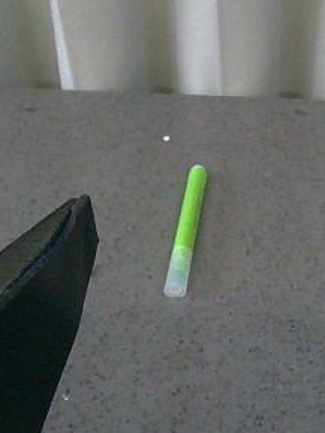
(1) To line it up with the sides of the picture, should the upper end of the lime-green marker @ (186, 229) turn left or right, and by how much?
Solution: turn it 12° left
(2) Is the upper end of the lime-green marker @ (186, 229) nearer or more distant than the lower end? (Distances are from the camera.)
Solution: more distant
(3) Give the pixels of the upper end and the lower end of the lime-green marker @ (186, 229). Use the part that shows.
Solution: (200, 165) and (173, 297)
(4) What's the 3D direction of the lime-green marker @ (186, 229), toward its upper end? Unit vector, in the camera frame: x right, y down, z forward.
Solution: x=0.17, y=-0.69, z=0.71
